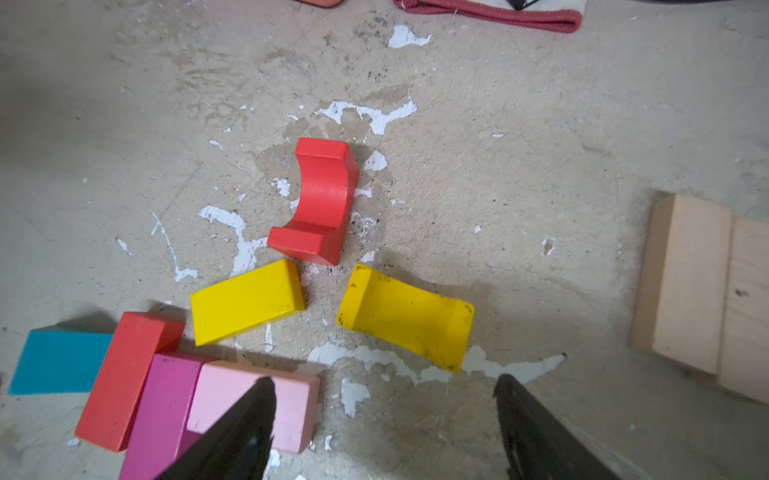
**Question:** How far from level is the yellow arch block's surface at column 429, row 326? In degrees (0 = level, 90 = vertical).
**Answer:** 11°

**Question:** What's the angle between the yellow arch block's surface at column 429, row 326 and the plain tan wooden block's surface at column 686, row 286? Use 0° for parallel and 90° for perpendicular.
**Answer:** 9°

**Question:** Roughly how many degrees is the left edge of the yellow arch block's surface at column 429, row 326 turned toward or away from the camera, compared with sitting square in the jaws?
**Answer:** away by 17°

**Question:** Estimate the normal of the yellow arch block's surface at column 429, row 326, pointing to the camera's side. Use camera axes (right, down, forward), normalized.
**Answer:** (-0.28, -0.35, -0.89)

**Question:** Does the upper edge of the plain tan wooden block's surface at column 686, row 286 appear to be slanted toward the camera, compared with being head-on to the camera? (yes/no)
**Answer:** no

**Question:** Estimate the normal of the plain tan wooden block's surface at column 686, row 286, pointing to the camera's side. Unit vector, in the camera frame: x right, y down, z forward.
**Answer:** (-0.15, -0.28, -0.95)

